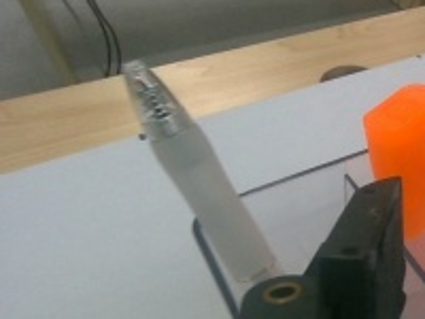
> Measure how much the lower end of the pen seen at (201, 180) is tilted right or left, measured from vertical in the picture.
31 degrees right.
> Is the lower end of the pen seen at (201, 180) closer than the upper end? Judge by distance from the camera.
No.
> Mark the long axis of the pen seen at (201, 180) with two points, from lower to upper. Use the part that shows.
(263, 282) and (130, 63)
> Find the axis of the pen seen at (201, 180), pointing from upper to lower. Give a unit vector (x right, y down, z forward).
(0.45, 0.88, 0.17)
